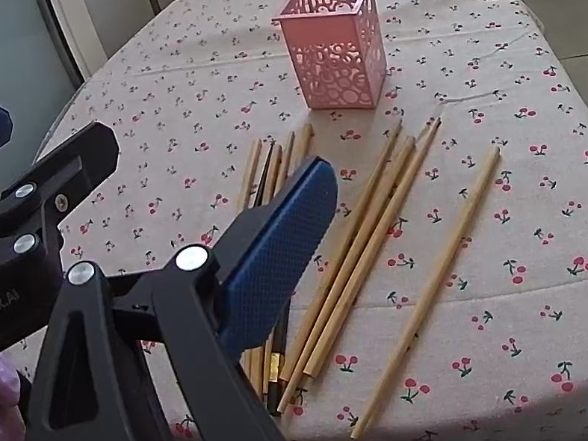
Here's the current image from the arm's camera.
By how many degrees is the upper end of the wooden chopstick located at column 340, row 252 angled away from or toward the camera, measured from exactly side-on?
26 deg away from the camera

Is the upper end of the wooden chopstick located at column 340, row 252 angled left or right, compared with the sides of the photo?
right

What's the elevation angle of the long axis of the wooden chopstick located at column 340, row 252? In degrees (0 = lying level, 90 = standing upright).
1 deg

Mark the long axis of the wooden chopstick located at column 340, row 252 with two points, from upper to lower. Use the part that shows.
column 403, row 121 and column 284, row 382

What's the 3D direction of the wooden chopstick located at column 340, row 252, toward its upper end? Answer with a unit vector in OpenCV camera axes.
x=0.47, y=-0.78, z=0.41

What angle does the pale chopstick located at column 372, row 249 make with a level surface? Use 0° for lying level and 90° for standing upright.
1 deg

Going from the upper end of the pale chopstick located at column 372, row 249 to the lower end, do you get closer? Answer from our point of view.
yep

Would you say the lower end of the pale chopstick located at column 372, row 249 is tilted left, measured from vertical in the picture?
yep

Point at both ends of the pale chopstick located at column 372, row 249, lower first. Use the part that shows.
column 310, row 377 and column 439, row 119

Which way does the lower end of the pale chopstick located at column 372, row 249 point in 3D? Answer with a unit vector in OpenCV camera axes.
x=-0.52, y=0.76, z=-0.38

